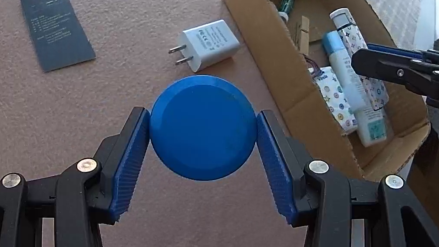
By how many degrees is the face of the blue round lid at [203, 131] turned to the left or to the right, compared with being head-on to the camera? 4 degrees to the right
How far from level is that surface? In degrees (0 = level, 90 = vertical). 24 degrees
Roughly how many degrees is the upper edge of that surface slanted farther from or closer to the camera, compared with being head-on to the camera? 4 degrees closer to the camera
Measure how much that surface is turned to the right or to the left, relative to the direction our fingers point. 3 degrees to the right
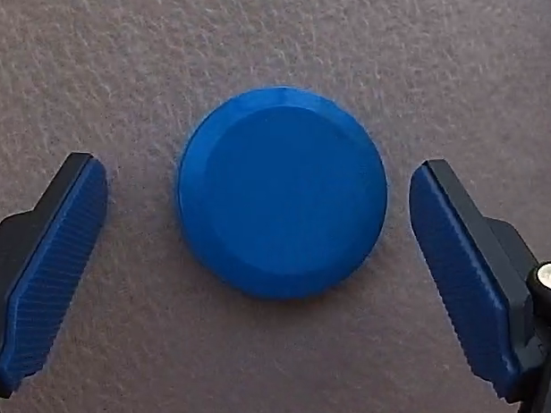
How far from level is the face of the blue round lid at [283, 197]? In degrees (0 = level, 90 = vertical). 5 degrees
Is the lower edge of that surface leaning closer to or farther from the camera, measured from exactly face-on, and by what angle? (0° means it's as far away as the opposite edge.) 2 degrees closer to the camera
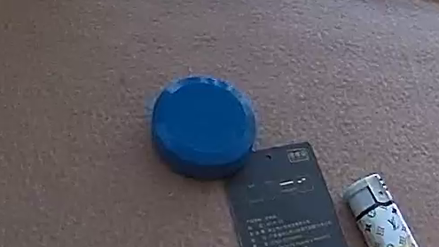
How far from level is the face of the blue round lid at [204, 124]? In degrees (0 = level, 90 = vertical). 2 degrees
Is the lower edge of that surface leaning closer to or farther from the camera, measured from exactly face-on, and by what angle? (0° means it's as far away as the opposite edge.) 34 degrees closer to the camera
